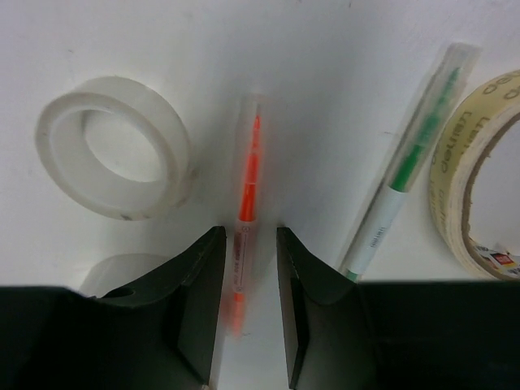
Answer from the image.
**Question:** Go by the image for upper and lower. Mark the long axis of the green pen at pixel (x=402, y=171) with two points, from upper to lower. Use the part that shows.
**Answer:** (x=465, y=44) and (x=348, y=278)

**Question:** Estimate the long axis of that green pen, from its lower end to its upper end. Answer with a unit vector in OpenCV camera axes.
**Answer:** (0.18, -0.81, -0.55)

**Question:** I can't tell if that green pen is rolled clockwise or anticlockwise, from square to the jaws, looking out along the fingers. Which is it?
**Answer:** Clockwise

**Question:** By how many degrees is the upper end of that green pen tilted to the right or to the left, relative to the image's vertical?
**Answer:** To the right by 27 deg

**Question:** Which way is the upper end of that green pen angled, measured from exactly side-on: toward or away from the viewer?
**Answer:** Toward the viewer

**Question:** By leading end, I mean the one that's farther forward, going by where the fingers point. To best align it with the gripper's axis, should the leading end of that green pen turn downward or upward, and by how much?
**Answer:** Turn it downward by 74 deg

